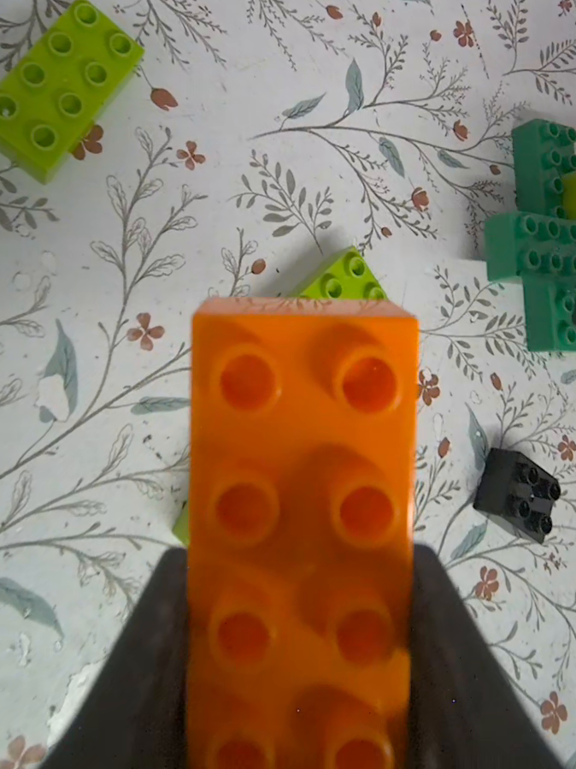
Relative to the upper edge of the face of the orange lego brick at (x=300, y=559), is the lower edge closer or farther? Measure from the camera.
Farther

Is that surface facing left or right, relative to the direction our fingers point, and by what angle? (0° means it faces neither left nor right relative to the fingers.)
2° right

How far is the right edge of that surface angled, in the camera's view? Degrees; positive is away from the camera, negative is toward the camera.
1

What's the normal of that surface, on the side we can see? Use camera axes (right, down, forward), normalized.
[0.00, 0.16, -0.99]

